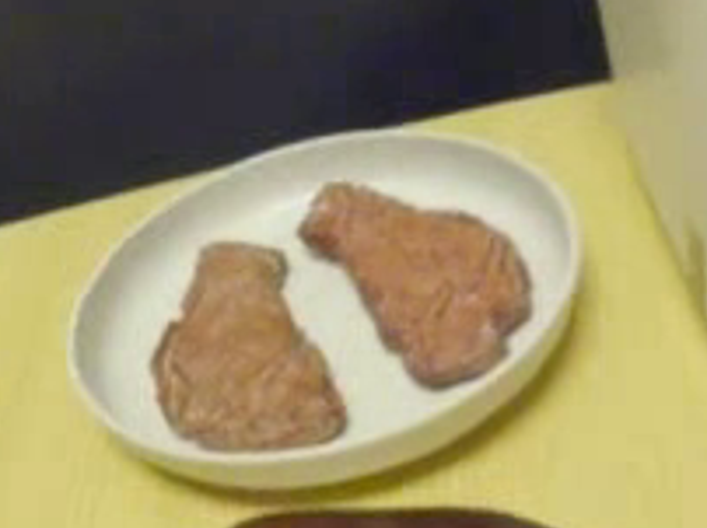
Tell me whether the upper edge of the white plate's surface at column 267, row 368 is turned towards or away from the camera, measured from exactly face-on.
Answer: away
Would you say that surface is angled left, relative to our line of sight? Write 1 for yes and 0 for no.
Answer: 1
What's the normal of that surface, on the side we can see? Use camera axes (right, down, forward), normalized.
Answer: x=-0.29, y=-0.73, z=-0.62
